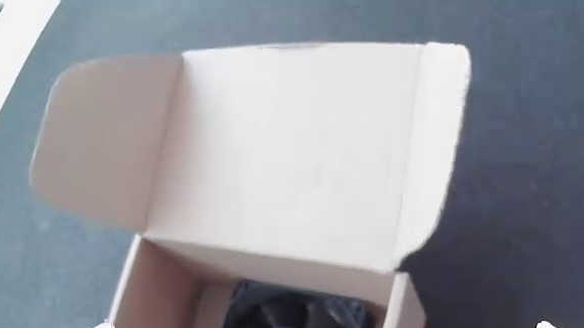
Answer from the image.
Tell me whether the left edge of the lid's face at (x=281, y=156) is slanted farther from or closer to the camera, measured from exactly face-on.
Farther.
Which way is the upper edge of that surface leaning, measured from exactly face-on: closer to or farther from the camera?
Farther.
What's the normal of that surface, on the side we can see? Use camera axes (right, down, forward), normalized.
[-0.41, -0.25, -0.88]
